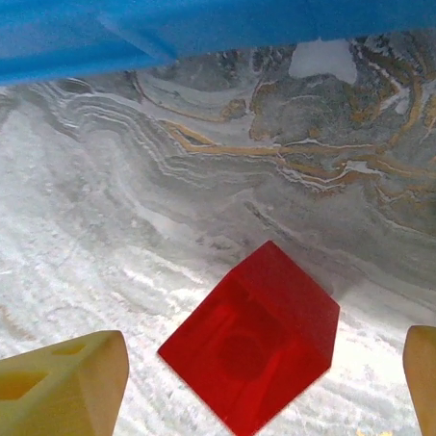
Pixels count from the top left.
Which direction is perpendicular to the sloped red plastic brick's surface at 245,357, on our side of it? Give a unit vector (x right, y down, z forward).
(-0.35, 0.01, -0.94)
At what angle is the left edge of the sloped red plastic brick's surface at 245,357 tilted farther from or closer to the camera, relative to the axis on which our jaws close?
13 deg farther.
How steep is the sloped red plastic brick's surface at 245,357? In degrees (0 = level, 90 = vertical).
7 deg.
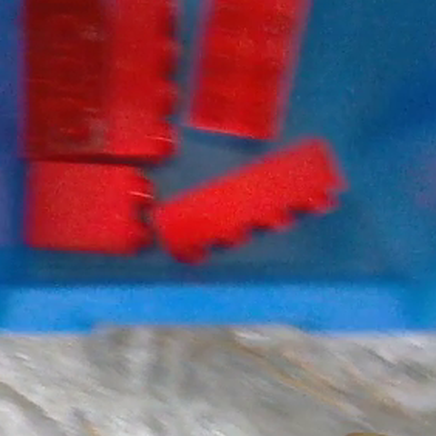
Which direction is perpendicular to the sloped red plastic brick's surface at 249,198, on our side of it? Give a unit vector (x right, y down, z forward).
(0.09, -0.06, -0.99)
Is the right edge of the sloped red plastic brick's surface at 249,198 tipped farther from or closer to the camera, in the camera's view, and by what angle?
8 deg farther.
